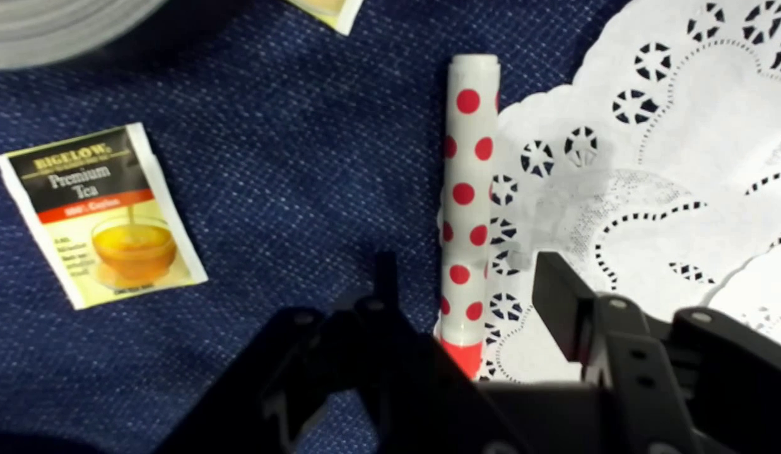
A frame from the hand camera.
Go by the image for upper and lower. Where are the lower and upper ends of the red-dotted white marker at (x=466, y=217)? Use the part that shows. (x=458, y=376) and (x=474, y=54)
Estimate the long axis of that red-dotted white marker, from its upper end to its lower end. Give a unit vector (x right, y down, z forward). x=0.01, y=0.93, z=0.36
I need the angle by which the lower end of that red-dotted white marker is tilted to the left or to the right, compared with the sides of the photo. Left by 3 degrees
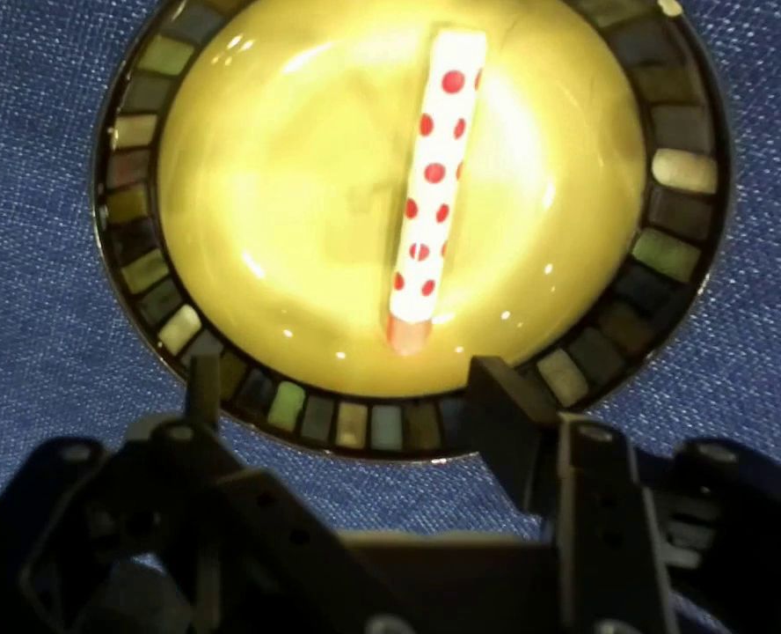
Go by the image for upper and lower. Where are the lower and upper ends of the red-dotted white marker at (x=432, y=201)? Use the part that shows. (x=405, y=354) and (x=462, y=30)
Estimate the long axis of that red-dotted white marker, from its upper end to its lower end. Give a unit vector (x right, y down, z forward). x=-0.13, y=0.87, z=0.48
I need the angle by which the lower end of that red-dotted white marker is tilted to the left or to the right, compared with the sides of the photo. Left by 10 degrees
